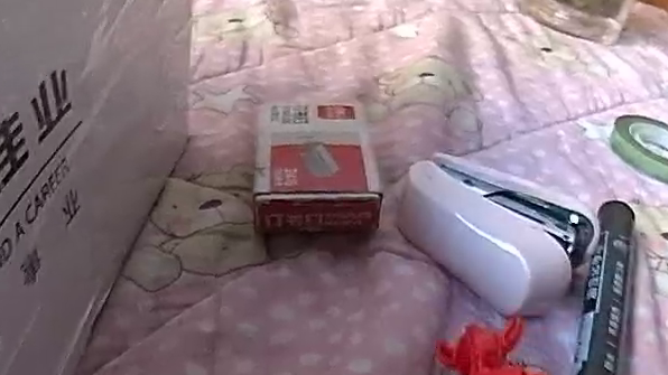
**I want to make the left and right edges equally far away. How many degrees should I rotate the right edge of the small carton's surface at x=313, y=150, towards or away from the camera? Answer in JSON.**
{"turn": "towards", "degrees": 2}

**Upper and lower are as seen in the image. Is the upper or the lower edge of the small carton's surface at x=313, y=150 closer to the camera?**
Lower

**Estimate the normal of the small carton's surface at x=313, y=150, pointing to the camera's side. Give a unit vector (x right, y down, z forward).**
x=0.04, y=-0.84, z=-0.54

